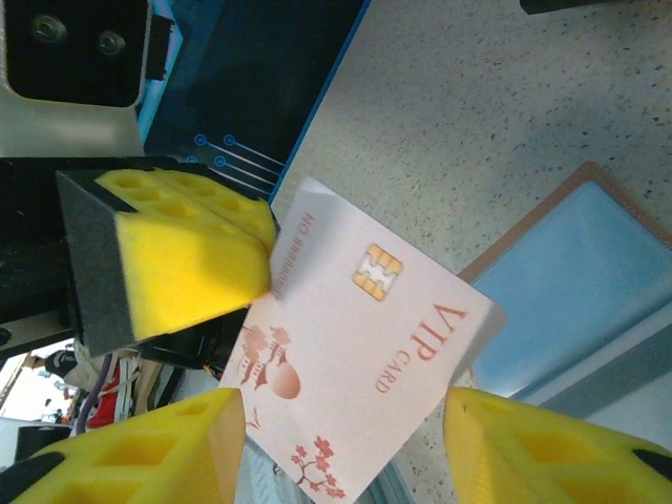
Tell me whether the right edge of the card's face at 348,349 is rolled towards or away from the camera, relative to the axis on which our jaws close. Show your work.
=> Normal (right, down, forward): x=-0.53, y=0.18, z=-0.83
Line between the fingertips: x=1.00, y=-0.01, z=-0.01
Result: Towards.
